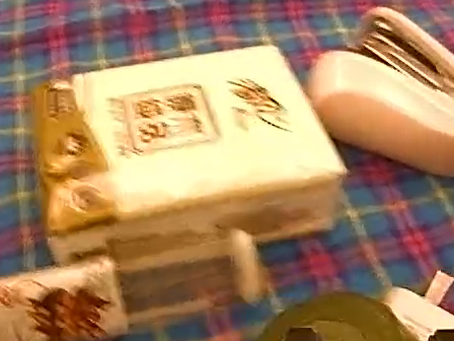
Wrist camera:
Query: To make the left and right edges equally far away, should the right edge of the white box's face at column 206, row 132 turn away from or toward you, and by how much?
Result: turn it 2° toward me
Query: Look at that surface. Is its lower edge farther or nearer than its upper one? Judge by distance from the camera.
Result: nearer
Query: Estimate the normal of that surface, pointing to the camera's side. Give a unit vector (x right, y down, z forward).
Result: x=0.05, y=-0.64, z=-0.77
